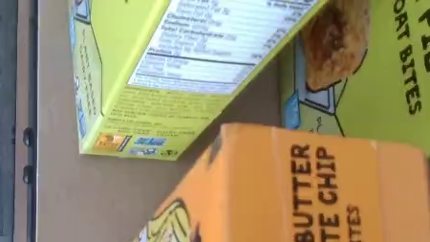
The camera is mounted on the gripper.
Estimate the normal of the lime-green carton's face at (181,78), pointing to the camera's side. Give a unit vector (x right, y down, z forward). [0.08, 0.91, -0.42]
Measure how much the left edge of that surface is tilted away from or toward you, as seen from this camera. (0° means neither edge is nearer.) Toward me by 7°.
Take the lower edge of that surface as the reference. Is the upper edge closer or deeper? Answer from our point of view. Closer.
